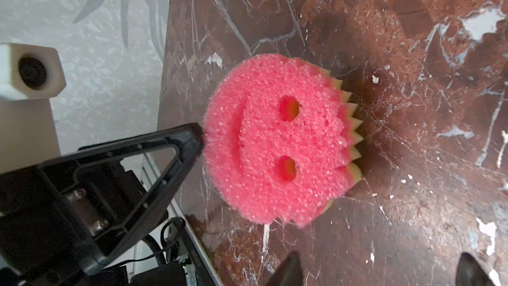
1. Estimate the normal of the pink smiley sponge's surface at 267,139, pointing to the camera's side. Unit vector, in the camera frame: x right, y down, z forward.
[-0.72, 0.12, -0.68]
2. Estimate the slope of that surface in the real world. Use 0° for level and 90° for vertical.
16 degrees
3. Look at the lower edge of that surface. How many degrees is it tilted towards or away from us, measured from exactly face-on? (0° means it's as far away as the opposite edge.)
9 degrees away
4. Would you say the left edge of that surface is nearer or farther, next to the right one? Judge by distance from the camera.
farther
